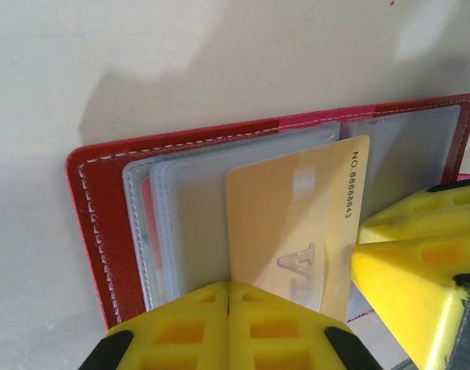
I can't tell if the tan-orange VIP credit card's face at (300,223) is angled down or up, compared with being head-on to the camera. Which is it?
down
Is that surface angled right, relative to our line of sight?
yes
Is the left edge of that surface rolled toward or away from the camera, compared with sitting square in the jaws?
toward
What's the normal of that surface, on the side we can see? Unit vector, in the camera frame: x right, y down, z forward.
x=0.48, y=0.32, z=-0.82
